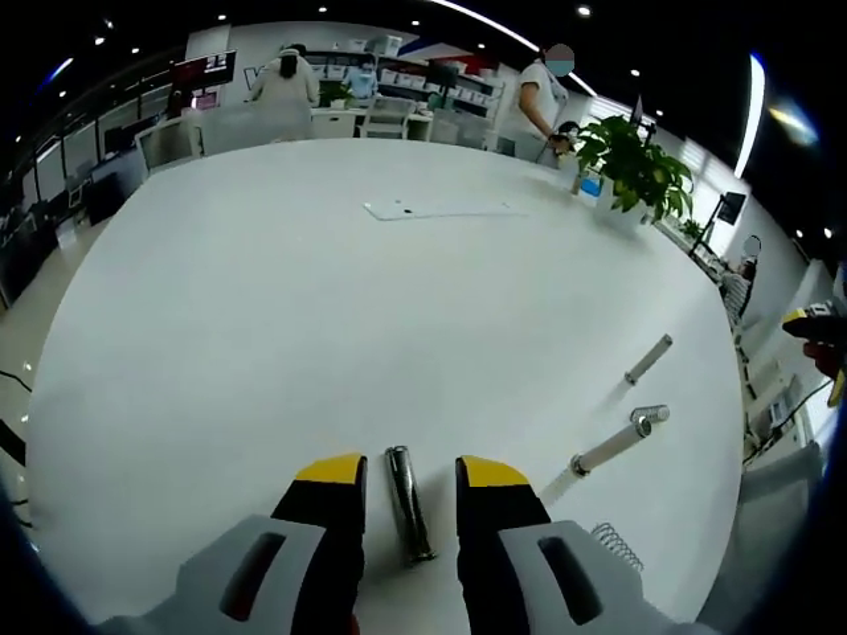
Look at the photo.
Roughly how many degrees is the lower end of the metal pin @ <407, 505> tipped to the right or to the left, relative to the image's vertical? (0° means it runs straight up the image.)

12 degrees right.

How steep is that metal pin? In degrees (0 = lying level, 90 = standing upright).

2 degrees.

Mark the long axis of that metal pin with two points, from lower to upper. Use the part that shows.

<420, 562> and <396, 446>

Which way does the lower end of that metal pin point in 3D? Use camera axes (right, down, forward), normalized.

[0.21, 0.74, -0.64]

